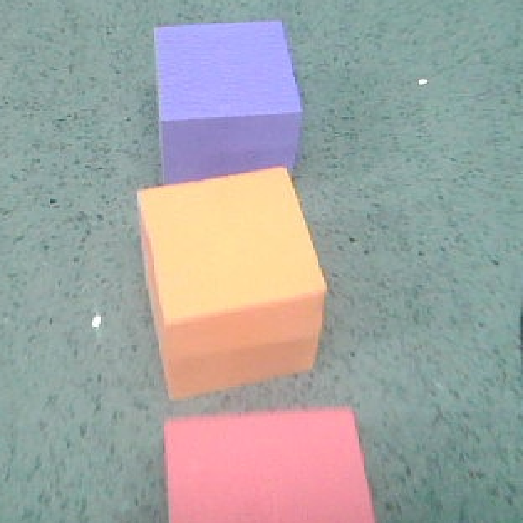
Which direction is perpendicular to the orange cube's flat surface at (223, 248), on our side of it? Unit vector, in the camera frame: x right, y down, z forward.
x=0.06, y=-0.56, z=-0.83

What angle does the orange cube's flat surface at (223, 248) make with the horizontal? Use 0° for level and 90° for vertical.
1 deg

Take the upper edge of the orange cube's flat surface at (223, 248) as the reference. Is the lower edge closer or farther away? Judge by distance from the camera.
Closer

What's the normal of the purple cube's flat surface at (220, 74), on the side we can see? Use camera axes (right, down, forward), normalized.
x=0.07, y=-0.54, z=-0.84

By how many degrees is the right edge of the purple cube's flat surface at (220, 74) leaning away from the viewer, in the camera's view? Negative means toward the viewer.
3

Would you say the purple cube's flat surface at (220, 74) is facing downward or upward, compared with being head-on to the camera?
Up

